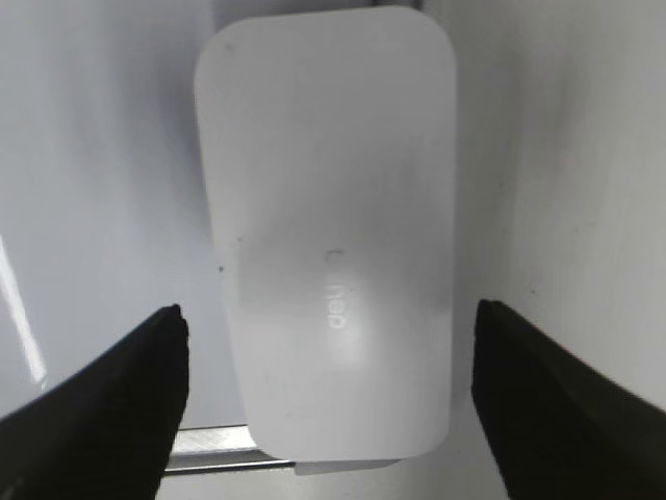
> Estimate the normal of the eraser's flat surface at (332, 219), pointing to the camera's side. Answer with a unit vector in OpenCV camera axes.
[-0.01, 0.36, -0.93]
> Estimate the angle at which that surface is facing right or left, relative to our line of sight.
left by 1 degree
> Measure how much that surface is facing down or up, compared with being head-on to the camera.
down by 18 degrees
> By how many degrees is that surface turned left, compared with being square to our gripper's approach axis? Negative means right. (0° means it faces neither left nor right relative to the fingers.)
2
